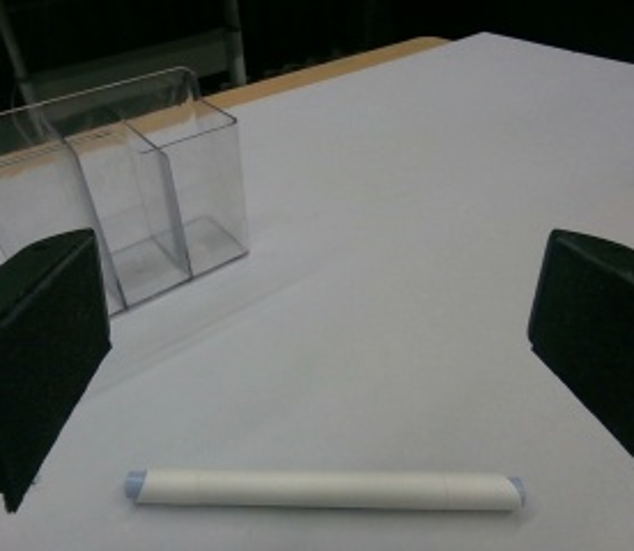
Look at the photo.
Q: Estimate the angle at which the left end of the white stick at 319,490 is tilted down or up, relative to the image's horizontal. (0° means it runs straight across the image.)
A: 1° up.
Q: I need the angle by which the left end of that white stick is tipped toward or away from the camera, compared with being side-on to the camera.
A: 1° away from the camera.
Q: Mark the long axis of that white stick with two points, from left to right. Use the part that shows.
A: 125,486 and 523,492
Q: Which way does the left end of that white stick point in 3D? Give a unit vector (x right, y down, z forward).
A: x=-1.00, y=0.02, z=0.02
